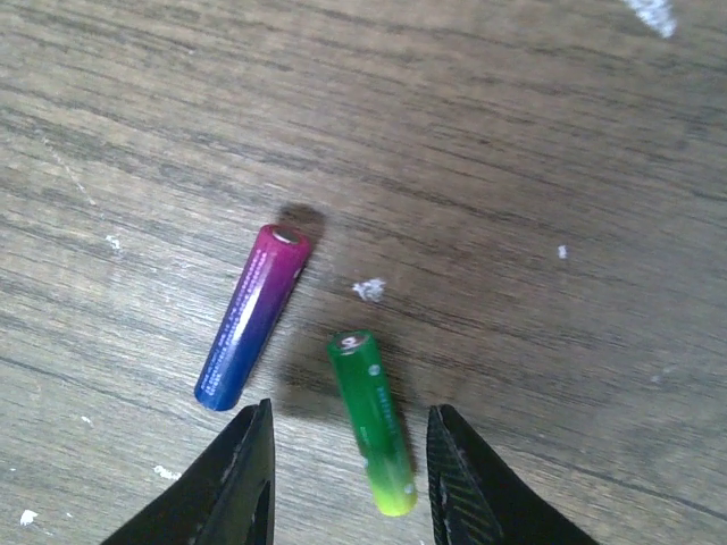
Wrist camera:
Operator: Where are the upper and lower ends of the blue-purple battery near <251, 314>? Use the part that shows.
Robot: <290, 228> and <208, 408>
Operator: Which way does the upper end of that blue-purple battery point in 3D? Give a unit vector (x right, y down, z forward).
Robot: (0.45, -0.85, -0.28)
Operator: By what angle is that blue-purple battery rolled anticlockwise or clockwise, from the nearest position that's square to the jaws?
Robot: Clockwise by 27 degrees
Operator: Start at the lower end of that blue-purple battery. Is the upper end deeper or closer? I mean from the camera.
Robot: Closer
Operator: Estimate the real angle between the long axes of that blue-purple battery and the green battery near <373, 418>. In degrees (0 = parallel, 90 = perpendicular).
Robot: 42 degrees
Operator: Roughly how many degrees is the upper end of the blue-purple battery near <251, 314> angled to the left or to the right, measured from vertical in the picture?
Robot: Right by 24 degrees
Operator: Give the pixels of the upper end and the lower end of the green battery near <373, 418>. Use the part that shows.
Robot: <346, 331> and <402, 515>
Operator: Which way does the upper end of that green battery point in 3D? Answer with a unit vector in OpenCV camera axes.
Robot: (-0.26, -0.93, -0.24)
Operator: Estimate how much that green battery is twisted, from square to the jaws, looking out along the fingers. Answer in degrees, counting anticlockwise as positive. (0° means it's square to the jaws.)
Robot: 16
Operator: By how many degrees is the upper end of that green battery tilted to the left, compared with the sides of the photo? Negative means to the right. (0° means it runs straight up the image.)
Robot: 17
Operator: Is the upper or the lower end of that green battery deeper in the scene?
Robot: Lower
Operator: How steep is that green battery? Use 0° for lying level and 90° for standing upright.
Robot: 2 degrees
